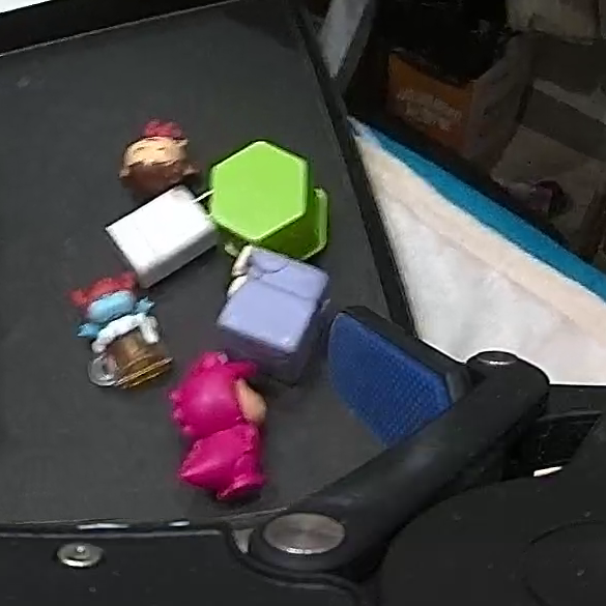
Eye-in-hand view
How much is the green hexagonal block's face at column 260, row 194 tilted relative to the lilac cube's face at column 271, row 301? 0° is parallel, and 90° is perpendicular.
14 deg

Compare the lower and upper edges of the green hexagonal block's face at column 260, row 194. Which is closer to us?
the lower edge

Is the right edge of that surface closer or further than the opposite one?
closer

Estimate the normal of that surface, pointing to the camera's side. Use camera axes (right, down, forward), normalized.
(-0.16, -0.28, -0.95)

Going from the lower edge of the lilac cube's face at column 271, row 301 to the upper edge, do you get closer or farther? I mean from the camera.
farther

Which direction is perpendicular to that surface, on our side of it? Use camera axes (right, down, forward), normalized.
(0.01, -0.44, -0.90)

